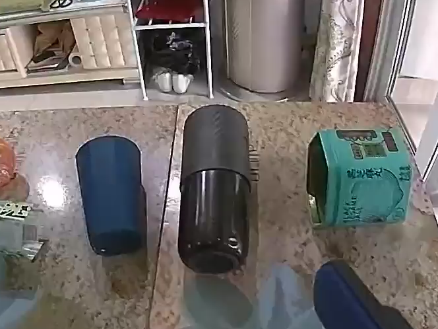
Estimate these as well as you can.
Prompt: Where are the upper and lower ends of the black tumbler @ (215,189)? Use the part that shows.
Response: (214,105) and (215,273)

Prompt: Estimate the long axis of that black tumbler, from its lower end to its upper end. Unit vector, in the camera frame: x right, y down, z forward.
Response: x=-0.01, y=-0.82, z=0.57

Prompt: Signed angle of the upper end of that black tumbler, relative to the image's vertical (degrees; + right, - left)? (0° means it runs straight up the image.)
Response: 0

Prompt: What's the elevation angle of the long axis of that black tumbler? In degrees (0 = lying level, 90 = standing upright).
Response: 8 degrees

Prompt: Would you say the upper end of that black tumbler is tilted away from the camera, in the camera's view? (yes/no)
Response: Yes

